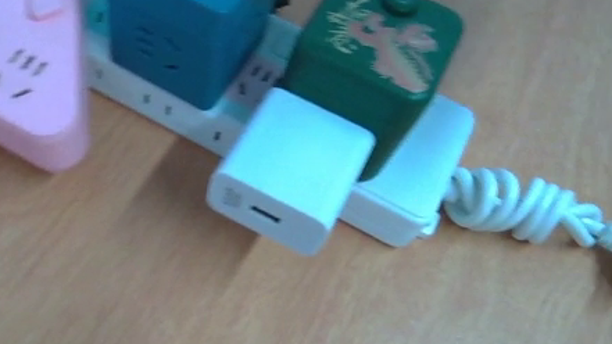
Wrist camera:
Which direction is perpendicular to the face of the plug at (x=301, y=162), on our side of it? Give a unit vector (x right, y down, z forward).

(0.27, -0.55, -0.79)

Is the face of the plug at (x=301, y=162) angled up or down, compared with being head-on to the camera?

up

